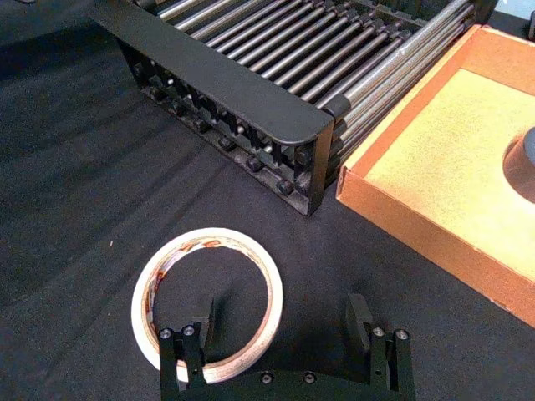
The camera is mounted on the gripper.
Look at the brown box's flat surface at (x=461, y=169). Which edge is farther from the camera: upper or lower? Upper.
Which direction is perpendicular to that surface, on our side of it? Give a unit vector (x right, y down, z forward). [-0.07, -0.54, -0.84]
